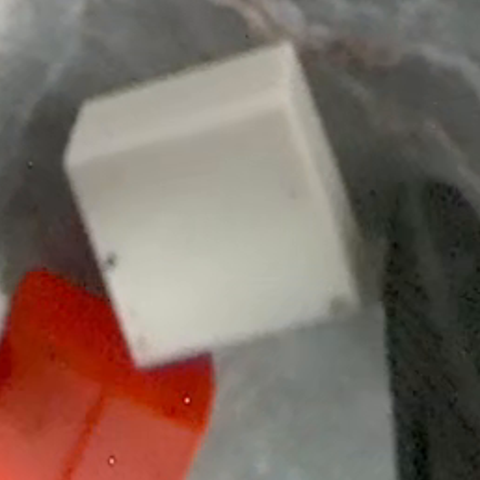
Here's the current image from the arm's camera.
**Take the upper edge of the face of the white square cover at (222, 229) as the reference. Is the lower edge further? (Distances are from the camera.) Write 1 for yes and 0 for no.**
1

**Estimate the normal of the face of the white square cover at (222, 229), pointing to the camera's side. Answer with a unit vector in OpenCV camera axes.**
(-0.06, 0.52, -0.85)

